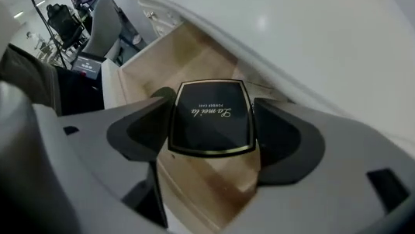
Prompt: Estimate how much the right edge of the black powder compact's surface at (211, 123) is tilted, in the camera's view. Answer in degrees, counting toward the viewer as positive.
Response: 6

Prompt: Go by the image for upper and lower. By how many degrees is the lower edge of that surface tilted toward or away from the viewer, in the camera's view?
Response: Toward the viewer by 3°

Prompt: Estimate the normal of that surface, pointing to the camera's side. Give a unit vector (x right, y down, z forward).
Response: x=-0.14, y=-0.11, z=-0.98

